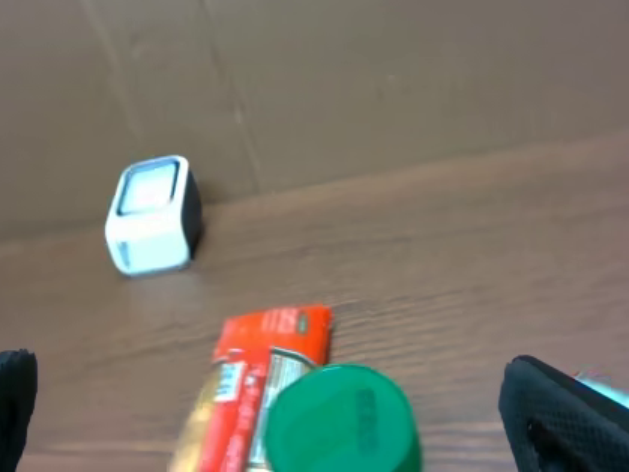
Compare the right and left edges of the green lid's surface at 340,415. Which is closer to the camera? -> Right
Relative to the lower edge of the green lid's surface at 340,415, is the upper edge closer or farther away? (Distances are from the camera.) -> Farther away
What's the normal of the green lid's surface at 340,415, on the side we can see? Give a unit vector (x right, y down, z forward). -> x=-0.23, y=-0.86, z=-0.46
